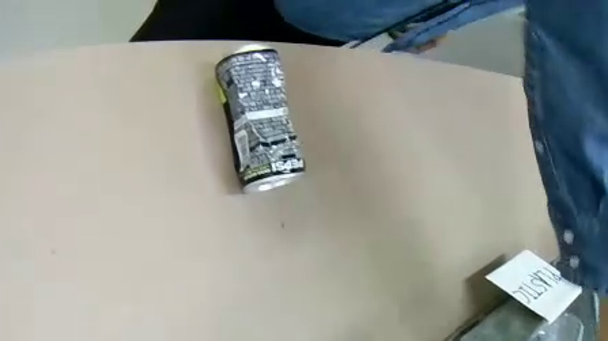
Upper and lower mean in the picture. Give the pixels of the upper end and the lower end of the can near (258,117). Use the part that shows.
(241,47) and (275,187)
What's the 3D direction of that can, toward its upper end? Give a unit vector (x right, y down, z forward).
[-0.25, -0.96, 0.11]
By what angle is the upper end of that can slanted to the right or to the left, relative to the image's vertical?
14° left
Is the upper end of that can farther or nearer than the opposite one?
farther
